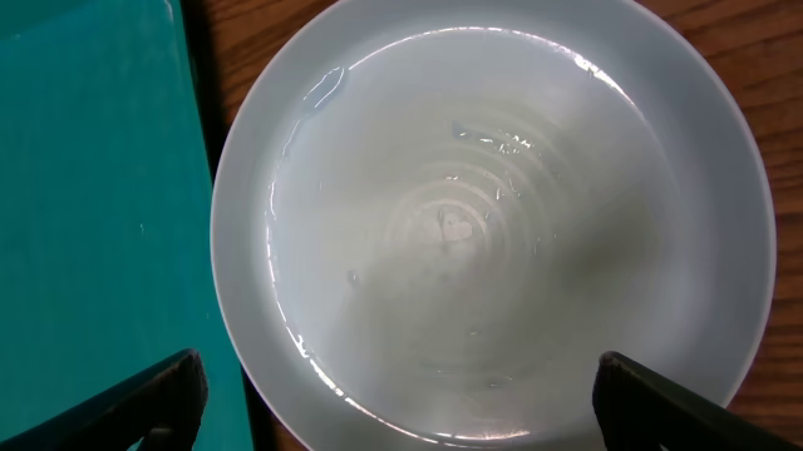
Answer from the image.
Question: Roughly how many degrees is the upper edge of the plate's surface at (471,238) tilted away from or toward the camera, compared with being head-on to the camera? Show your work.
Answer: Normal (right, down, forward): x=-0.28, y=0.06, z=-0.96
Result: toward the camera by 5 deg

